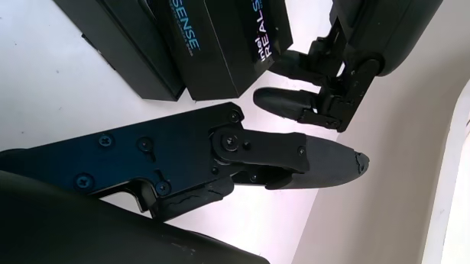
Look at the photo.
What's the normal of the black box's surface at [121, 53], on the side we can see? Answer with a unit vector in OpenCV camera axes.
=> (-0.41, 0.79, -0.45)
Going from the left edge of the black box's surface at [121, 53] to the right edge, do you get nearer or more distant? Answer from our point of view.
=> Nearer
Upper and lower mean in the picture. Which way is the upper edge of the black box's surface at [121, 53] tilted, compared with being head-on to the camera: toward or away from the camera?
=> Toward the camera
